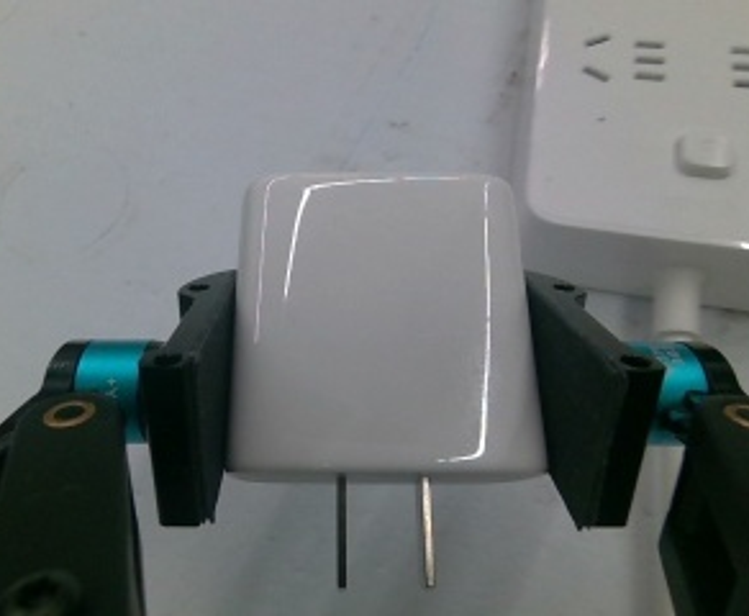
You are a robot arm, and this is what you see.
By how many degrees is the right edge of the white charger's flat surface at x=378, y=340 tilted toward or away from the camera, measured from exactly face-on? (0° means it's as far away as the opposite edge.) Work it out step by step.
Normal (right, down, forward): (0.02, -0.31, -0.95)
Result: away from the camera by 2°
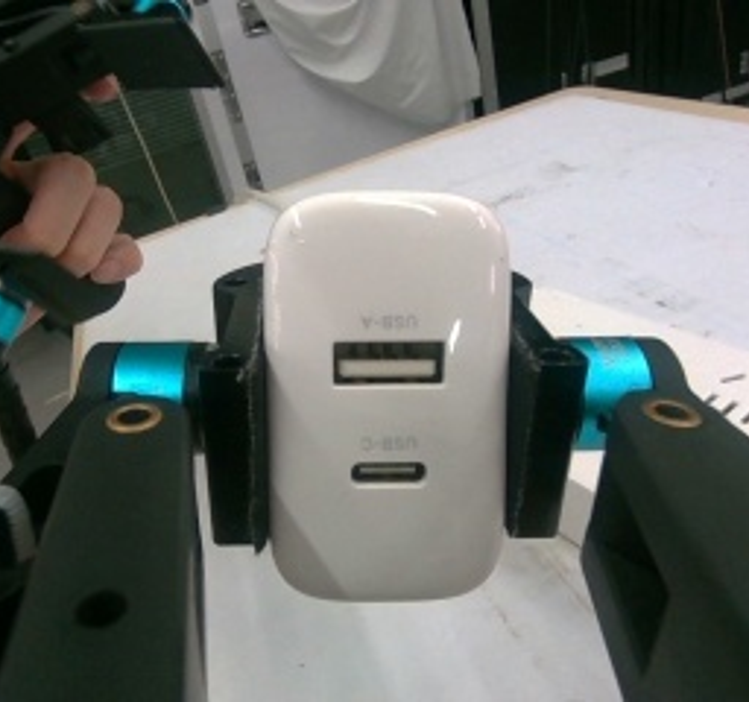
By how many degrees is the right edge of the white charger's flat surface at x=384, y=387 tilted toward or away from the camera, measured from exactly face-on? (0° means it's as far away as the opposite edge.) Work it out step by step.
Normal (right, down, forward): (0.03, 0.11, -0.99)
Result: away from the camera by 3°
